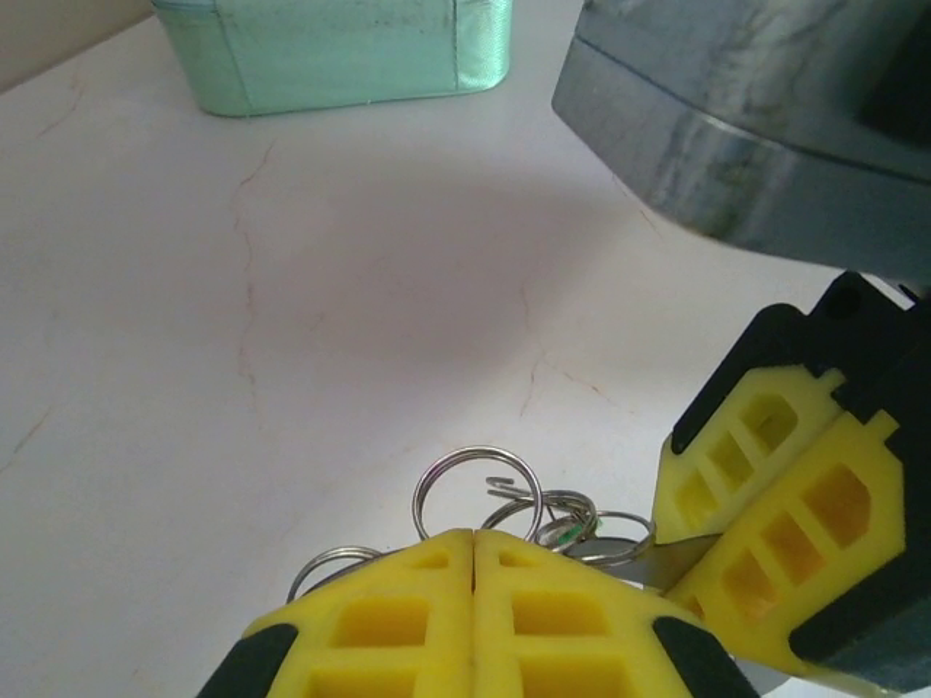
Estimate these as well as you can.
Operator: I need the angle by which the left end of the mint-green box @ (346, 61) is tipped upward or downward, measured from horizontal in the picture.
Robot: 2° downward
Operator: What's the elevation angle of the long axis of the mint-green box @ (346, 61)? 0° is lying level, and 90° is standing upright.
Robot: 4°
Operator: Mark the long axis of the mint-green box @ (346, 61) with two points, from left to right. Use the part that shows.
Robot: (168, 67) and (510, 55)
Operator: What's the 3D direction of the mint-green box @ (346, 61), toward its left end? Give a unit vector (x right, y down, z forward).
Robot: [-0.99, 0.10, -0.13]
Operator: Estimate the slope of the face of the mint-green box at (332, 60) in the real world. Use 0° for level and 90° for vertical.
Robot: 88°
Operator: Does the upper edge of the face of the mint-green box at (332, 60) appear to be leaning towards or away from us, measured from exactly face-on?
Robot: towards us
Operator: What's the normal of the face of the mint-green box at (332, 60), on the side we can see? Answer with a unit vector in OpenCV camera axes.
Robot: [0.15, 0.82, -0.55]
